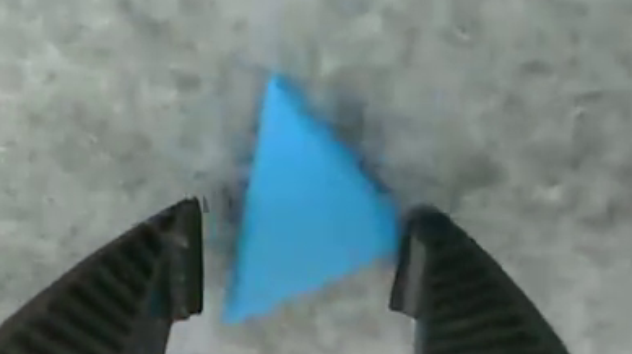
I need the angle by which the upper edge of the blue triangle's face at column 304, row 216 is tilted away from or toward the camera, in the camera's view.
34° toward the camera
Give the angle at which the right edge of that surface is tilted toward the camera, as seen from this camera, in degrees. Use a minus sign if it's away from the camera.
0
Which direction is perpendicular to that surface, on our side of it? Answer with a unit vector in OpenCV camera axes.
[0.02, 0.51, -0.86]
